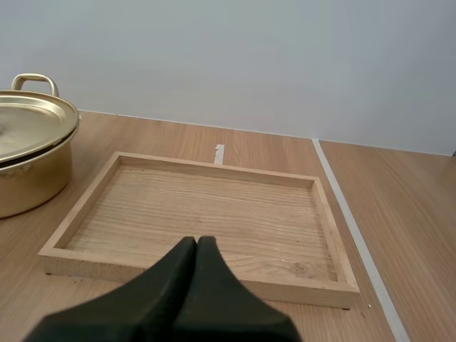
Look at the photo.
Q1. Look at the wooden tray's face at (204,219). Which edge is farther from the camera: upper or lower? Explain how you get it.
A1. Normal (right, down, forward): x=0.11, y=-0.81, z=-0.58
Result: the upper edge

